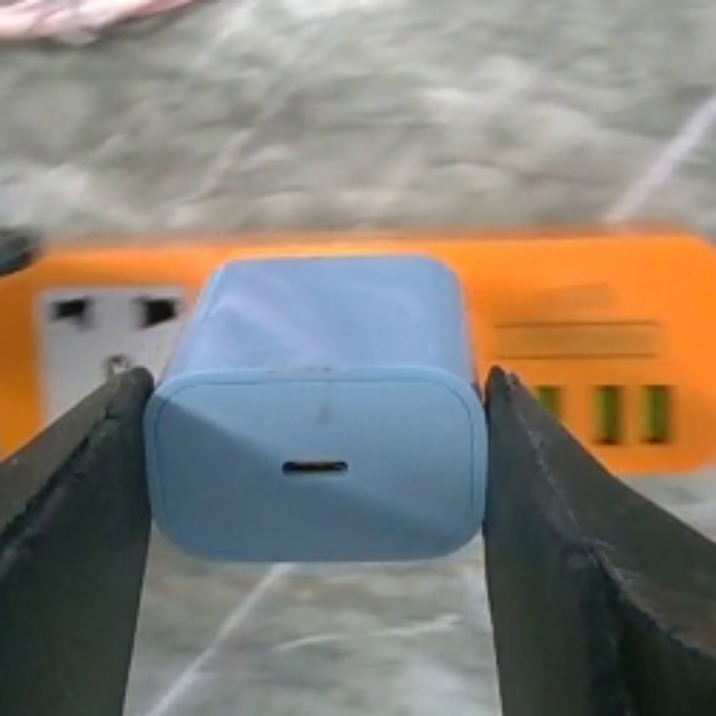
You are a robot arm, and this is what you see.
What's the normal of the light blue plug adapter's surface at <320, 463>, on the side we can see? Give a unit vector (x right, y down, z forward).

[-0.04, 0.39, -0.92]

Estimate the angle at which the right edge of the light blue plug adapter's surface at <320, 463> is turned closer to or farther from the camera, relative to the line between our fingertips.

closer to the camera by 2 deg

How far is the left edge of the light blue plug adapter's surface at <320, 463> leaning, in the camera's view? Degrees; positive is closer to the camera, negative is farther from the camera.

-5

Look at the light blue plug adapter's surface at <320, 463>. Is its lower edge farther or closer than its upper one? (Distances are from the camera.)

farther

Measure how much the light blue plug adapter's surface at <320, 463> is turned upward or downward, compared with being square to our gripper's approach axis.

upward by 32 deg

